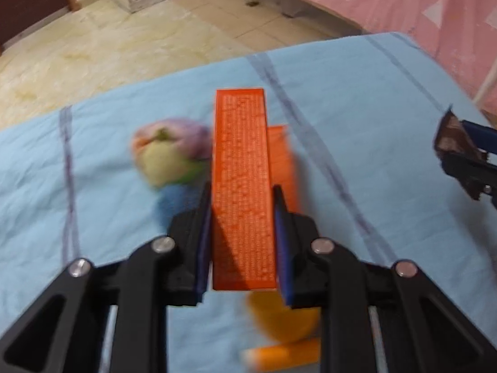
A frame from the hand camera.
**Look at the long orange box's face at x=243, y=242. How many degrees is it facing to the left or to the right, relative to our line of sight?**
Left by 1 degree

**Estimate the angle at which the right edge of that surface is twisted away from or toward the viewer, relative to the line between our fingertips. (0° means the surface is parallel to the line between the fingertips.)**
Toward by 2 degrees

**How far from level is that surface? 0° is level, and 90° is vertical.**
15 degrees

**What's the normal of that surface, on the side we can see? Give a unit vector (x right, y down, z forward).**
(0.01, -0.20, -0.98)

